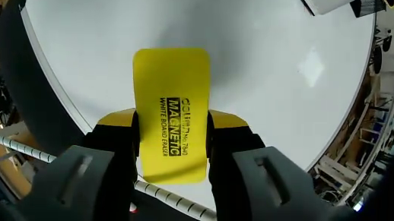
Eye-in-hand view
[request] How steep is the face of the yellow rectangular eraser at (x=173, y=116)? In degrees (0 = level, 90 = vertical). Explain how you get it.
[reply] Normal (right, down, forward): x=0.18, y=0.31, z=-0.94
Up: x=0.13, y=0.32, z=-0.94
Result: 3 degrees
